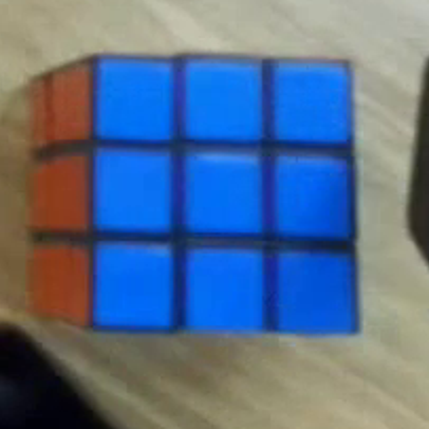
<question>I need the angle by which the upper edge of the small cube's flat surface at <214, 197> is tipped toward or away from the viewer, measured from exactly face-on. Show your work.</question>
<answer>Normal (right, down, forward): (0.30, -0.08, -0.95)
Result: away by 5 degrees</answer>
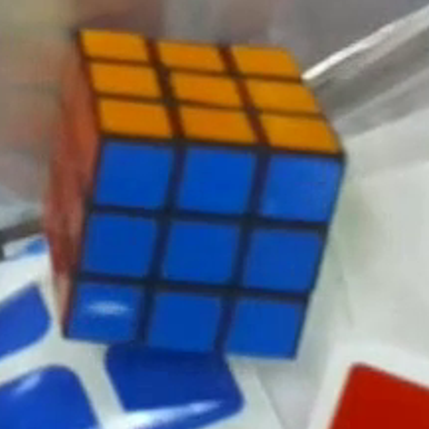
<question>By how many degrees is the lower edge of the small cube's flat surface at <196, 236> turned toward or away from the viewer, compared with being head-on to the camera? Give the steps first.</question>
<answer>Normal (right, down, forward): (0.16, 0.50, -0.85)
Result: away by 31 degrees</answer>
